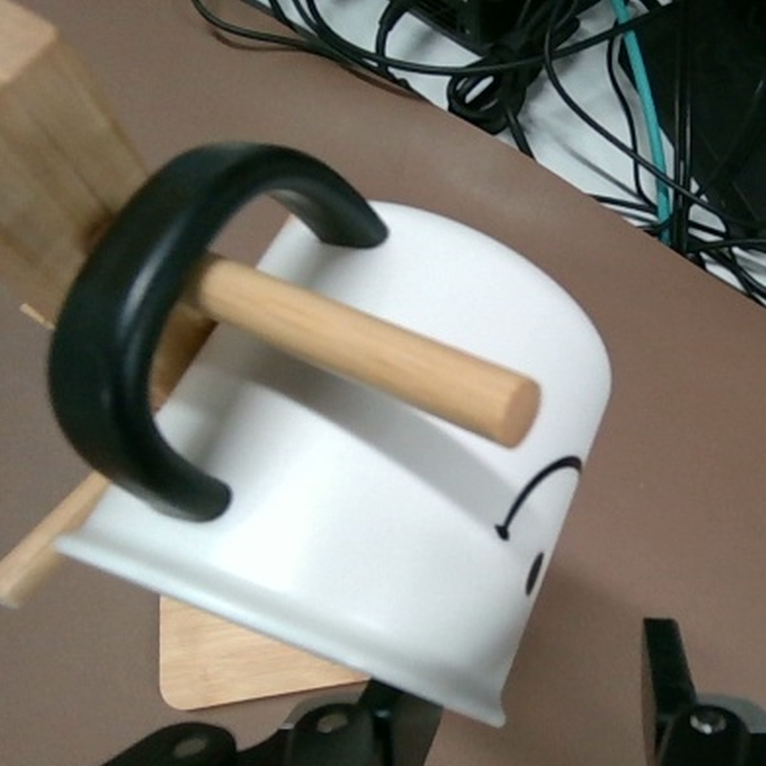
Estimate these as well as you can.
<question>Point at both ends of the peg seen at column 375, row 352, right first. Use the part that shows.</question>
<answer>column 537, row 418 and column 194, row 278</answer>
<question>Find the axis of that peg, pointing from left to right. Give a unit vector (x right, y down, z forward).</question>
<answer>x=0.75, y=0.33, z=-0.58</answer>
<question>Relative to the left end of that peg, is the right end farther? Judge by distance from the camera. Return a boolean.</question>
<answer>false</answer>
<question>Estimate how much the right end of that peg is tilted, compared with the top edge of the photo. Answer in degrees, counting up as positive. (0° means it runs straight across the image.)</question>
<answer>-22</answer>
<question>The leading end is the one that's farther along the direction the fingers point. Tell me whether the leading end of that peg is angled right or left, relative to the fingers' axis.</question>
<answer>left</answer>
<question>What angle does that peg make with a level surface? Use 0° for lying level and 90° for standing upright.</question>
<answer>21 degrees</answer>
